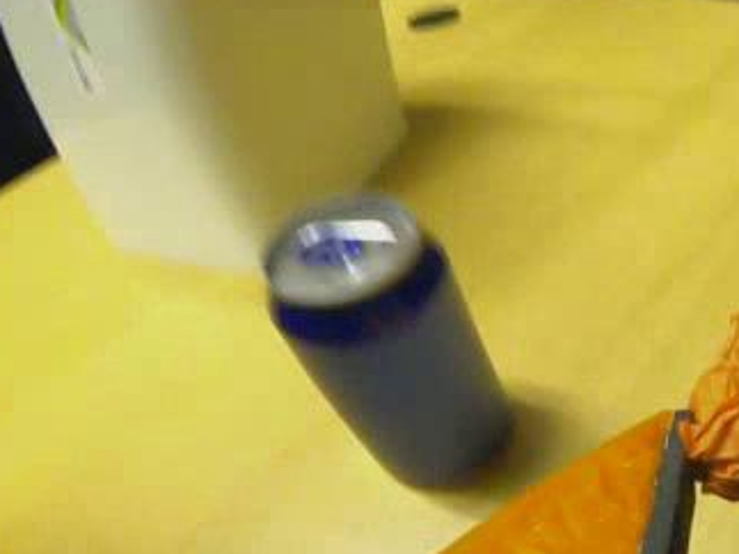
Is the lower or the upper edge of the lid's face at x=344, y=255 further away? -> Upper
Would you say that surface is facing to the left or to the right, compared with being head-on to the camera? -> Left
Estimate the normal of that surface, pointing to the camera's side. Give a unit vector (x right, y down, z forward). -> [-0.31, -0.66, -0.68]
